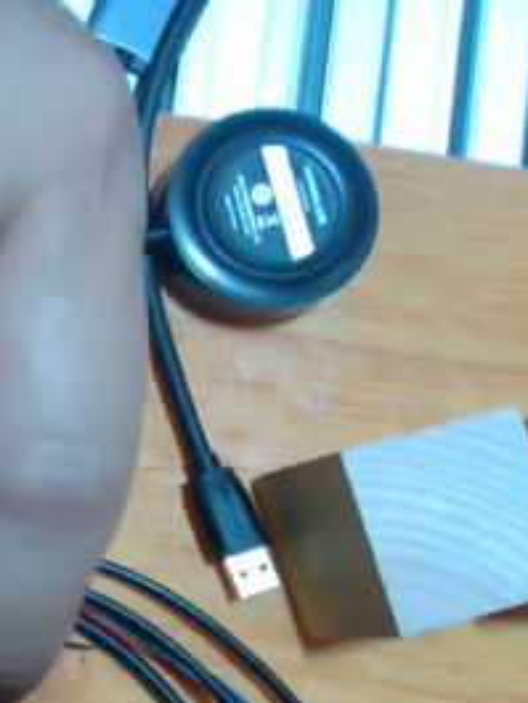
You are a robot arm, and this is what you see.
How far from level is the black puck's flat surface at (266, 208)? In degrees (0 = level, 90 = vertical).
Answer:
1°
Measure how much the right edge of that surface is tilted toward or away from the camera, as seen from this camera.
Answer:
23° away
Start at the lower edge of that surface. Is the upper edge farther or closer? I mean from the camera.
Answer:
farther
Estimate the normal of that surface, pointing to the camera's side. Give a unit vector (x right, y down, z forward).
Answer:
x=0.37, y=-0.25, z=-0.90
